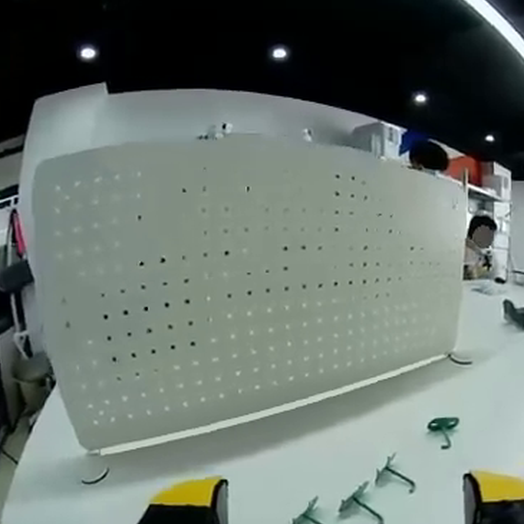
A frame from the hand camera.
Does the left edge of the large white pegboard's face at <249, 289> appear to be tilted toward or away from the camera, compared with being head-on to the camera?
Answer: toward
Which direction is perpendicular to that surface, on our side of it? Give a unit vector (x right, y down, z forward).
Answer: [0.33, 0.06, -0.94]
